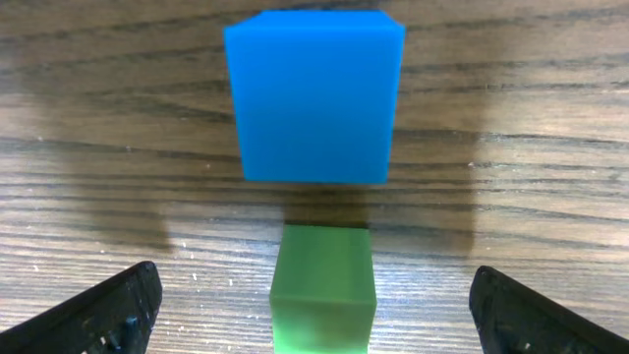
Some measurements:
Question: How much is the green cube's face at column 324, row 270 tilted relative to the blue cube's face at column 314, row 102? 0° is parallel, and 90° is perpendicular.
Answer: 88°

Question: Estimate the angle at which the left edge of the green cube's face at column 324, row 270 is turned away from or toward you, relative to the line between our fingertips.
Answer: 0°

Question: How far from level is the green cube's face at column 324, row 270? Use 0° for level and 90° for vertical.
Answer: 88°

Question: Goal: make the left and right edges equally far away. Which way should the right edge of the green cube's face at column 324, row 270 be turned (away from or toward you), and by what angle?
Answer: turn it 2° toward me

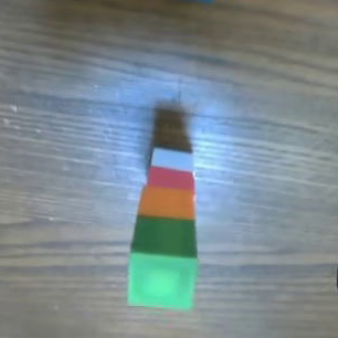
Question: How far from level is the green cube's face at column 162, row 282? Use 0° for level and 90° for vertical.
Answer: 4°

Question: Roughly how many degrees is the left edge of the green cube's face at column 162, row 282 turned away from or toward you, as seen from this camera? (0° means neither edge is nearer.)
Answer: 4° away

